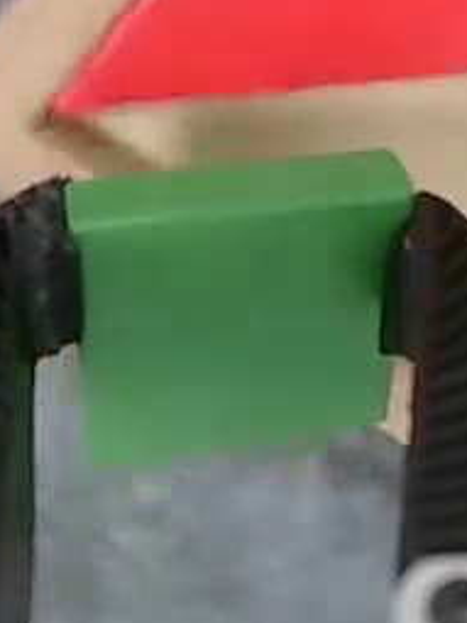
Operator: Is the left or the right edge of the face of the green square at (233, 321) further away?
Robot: Right
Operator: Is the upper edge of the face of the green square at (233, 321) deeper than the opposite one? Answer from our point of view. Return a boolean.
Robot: False
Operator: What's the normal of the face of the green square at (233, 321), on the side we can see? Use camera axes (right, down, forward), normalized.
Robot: [0.15, 0.68, -0.72]
